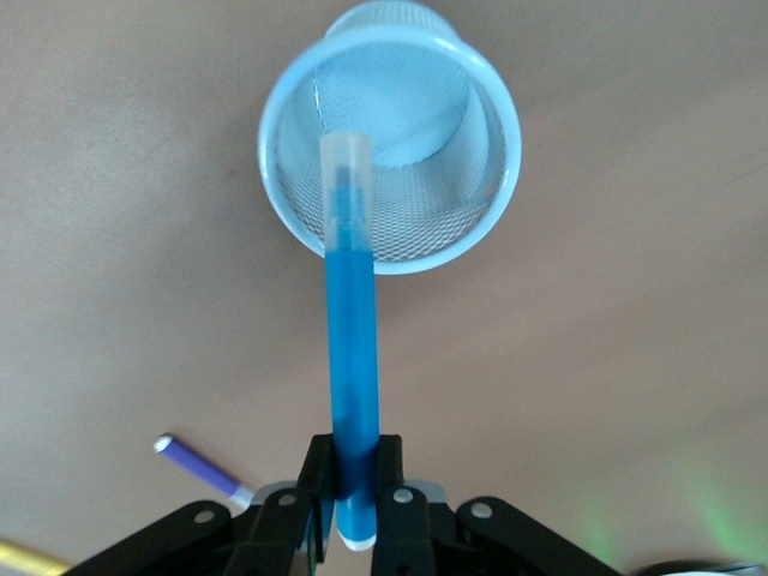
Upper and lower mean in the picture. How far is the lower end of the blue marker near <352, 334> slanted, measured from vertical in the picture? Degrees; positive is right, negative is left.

2

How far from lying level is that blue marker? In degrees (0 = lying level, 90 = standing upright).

35 deg

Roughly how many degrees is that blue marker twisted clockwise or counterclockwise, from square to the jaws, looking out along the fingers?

1 deg counterclockwise

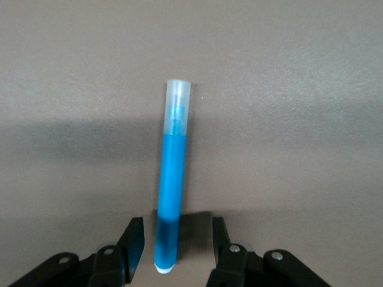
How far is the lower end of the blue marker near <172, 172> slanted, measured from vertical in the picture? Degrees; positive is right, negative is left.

-5

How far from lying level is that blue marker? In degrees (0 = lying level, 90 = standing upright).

3 deg

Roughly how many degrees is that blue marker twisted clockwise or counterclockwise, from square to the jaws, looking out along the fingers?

6 deg clockwise

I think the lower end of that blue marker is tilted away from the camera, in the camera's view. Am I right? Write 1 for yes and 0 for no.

1

